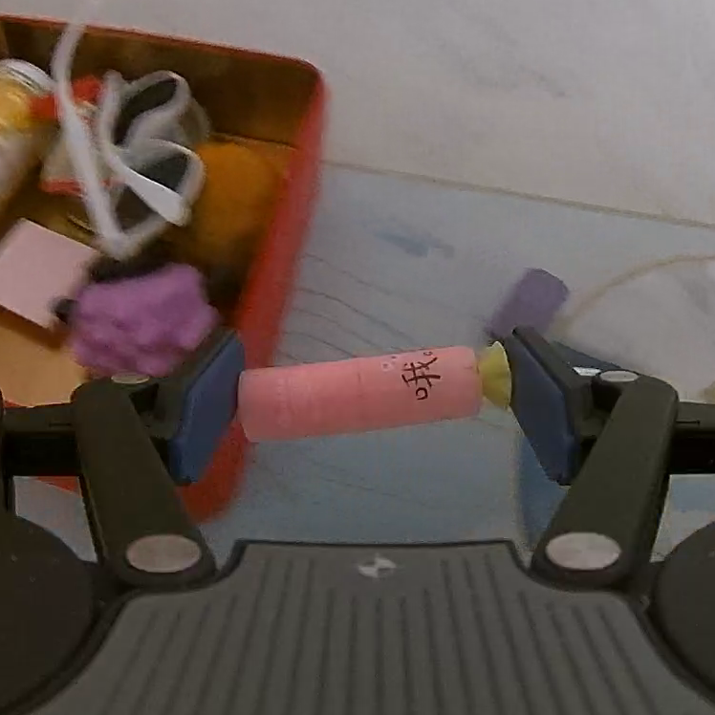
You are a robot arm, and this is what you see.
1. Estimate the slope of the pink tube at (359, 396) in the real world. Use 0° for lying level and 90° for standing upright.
5°
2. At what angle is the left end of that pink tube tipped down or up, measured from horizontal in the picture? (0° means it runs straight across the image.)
Down by 5°
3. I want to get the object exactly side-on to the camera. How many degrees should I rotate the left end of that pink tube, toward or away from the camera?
Turn it away from the camera by 3°
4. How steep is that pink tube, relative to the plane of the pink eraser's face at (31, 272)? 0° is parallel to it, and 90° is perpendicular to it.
9°
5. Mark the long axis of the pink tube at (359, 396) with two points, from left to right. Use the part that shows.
(237, 405) and (480, 383)
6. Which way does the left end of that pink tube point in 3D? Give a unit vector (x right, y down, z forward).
(-0.99, 0.09, -0.06)
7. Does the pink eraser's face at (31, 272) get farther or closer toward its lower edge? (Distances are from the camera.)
Closer
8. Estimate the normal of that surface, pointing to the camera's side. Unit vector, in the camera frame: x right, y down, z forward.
(0.18, -0.45, -0.88)
